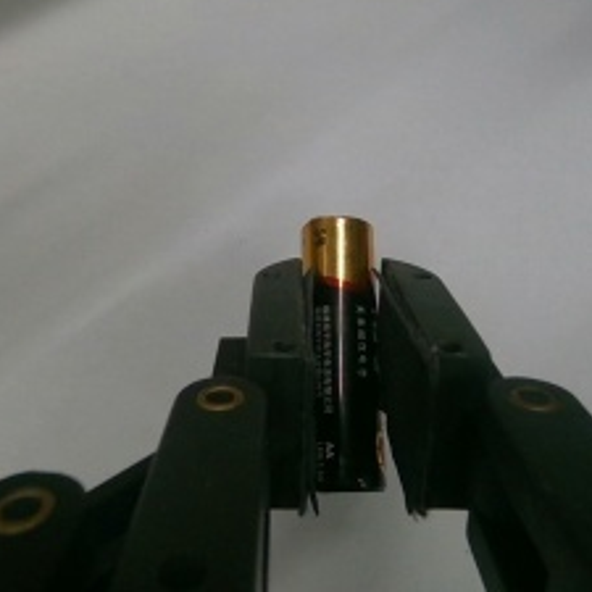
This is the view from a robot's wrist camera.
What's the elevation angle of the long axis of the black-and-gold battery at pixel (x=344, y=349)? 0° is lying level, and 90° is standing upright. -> 1 deg.
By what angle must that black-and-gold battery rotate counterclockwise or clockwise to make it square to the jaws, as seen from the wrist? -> Turn it 1 deg clockwise.
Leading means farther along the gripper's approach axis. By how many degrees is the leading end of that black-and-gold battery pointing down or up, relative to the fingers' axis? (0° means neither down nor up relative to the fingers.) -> 49 deg up.
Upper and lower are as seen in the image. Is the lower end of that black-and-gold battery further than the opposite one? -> Nope.
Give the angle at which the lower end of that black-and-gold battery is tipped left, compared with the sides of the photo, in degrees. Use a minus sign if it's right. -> -3
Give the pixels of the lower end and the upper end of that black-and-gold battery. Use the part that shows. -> (x=350, y=491) and (x=337, y=215)
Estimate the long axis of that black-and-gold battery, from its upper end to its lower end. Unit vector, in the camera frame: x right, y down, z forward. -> x=0.01, y=0.94, z=-0.34
